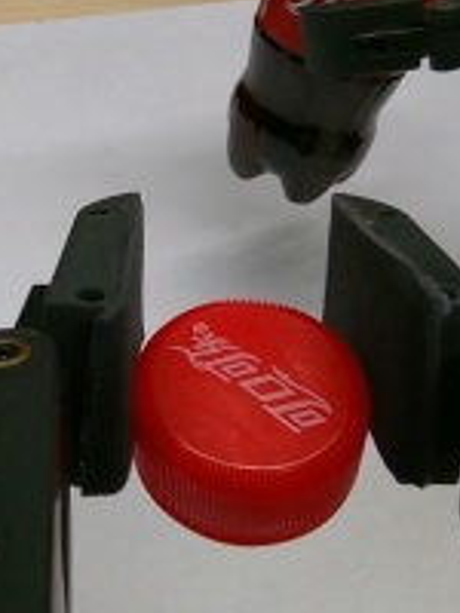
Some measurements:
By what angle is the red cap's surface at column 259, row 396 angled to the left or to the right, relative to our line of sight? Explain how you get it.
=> Normal (right, down, forward): (0.10, -0.72, -0.69)
Result: 9 degrees right.
